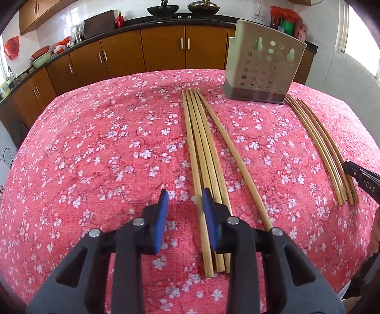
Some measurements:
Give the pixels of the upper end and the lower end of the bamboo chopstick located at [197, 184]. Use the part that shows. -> [182, 90] and [209, 277]
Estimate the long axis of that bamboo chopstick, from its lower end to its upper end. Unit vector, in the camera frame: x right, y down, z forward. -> (-0.10, -0.80, 0.59)
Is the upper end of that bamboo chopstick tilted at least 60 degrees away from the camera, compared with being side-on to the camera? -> Nope.
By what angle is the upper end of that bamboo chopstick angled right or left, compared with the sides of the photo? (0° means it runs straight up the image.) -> 8 degrees left.
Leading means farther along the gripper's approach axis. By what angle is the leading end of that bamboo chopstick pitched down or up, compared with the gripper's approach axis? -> 39 degrees up.
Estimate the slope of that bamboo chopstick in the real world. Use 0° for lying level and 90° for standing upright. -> 0 degrees.
